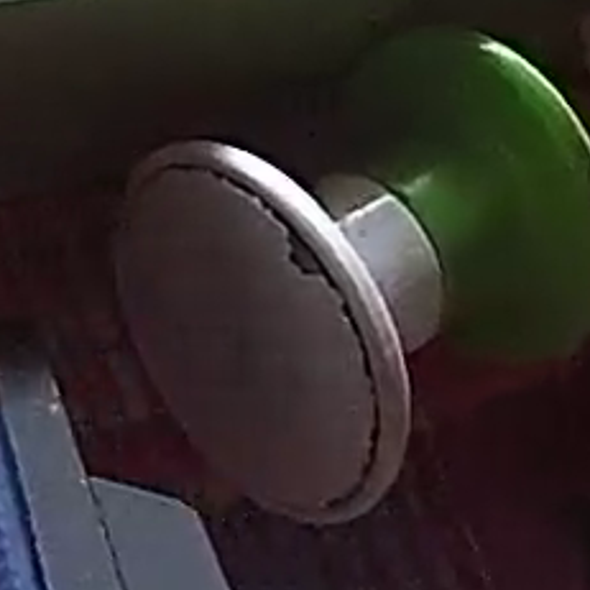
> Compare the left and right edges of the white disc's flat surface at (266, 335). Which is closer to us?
the right edge
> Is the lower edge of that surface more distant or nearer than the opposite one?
more distant
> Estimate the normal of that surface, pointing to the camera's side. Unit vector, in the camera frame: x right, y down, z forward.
(-0.71, 0.43, -0.56)
